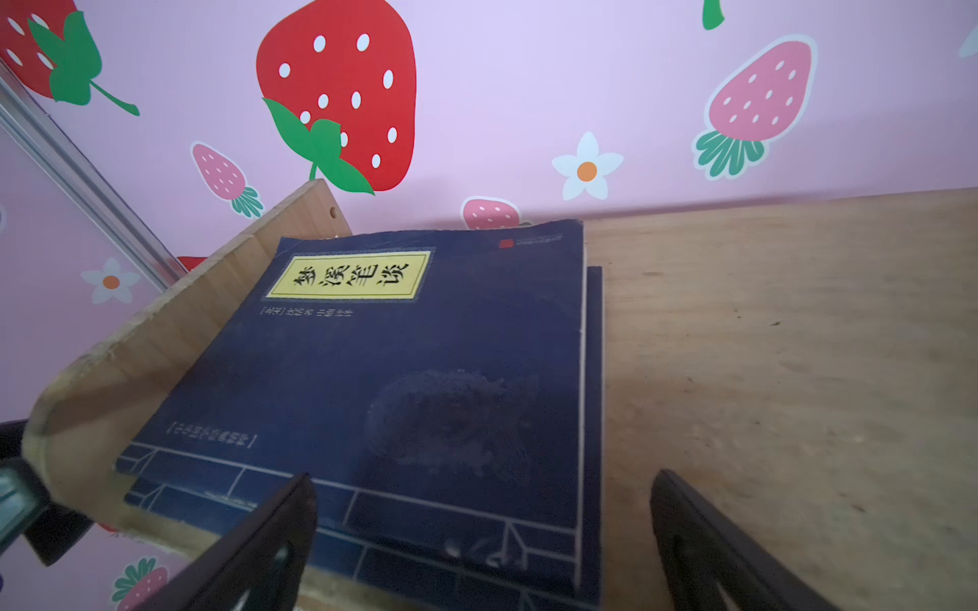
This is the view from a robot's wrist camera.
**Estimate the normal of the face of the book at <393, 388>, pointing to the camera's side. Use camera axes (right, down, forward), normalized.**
x=-0.19, y=-0.66, z=-0.73

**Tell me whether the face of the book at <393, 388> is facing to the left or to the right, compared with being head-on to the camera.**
left

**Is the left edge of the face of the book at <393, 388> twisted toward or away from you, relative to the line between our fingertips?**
away

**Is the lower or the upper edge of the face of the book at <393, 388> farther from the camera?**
upper

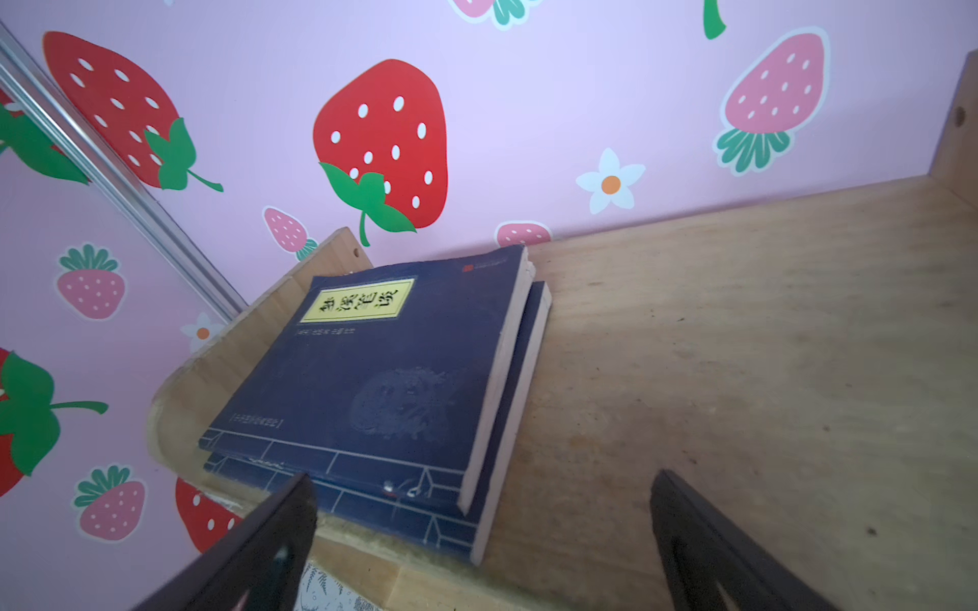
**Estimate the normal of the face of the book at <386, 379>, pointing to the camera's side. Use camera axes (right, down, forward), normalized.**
x=-0.38, y=-0.66, z=-0.64

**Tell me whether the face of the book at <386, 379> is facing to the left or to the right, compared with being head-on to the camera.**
left

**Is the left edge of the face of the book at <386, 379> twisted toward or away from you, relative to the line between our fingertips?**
away

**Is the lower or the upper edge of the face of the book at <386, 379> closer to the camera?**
lower

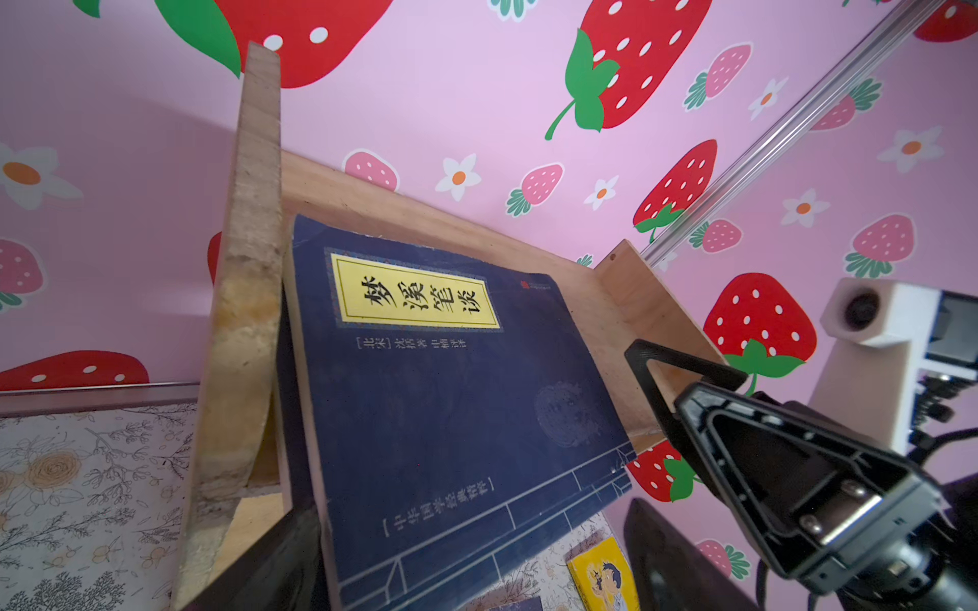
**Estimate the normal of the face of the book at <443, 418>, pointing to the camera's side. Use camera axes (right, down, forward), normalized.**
x=0.64, y=-0.53, z=-0.56

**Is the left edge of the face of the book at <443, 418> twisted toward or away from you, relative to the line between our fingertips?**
toward

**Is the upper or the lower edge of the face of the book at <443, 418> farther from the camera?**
upper

